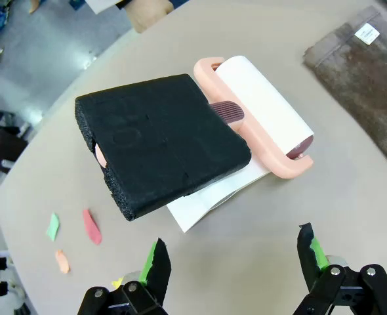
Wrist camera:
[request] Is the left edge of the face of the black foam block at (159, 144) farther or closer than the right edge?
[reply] Closer
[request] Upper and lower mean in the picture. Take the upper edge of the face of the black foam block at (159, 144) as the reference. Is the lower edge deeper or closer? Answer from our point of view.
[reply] Closer
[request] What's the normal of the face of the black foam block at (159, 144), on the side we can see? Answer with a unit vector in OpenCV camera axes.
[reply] [0.30, -0.53, -0.80]
